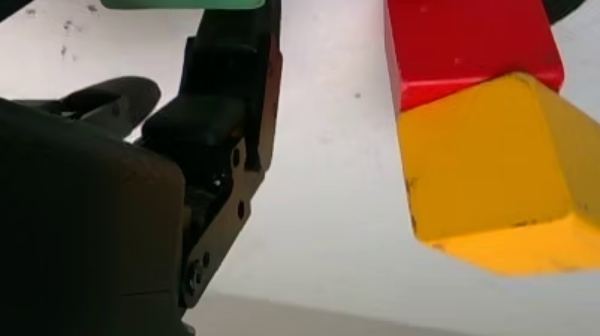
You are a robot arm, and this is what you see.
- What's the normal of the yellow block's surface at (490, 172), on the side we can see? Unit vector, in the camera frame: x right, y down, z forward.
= [-0.63, -0.28, -0.73]
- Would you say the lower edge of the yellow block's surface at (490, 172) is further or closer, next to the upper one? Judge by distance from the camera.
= Closer.
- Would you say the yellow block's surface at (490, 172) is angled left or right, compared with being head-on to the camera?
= Left.
